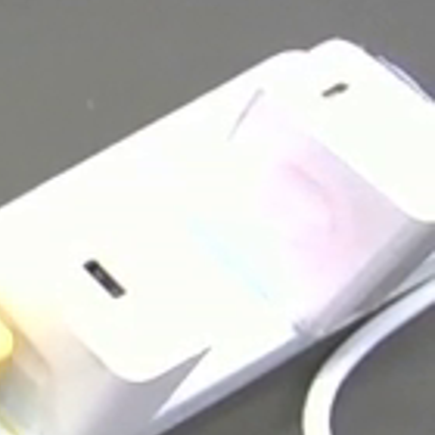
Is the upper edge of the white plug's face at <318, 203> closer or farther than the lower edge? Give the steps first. Normal (right, down, forward): [-0.59, 0.46, -0.66]
Result: Closer.
